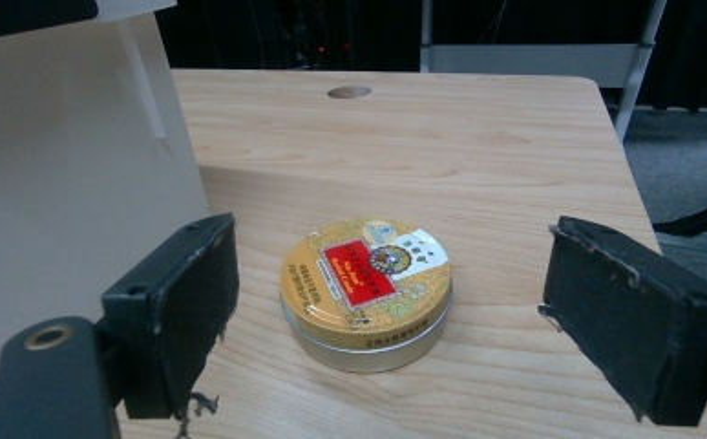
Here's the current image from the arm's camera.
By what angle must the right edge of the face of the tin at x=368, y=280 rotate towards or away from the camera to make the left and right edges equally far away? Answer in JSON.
{"turn": "away", "degrees": 4}
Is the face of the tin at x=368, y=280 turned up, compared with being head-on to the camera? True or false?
True
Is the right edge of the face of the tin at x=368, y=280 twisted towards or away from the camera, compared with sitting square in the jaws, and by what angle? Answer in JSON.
{"direction": "towards", "degrees": 4}
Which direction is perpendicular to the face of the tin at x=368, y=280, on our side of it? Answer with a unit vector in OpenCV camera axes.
[-0.07, -0.82, -0.57]
